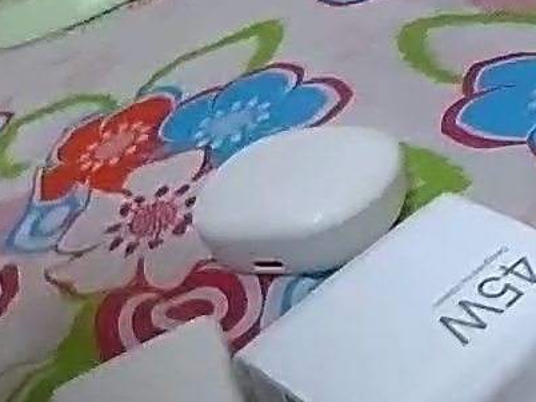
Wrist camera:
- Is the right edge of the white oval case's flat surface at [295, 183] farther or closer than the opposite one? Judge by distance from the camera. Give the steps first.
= Normal (right, down, forward): (-0.35, -0.74, -0.57)
Result: Closer
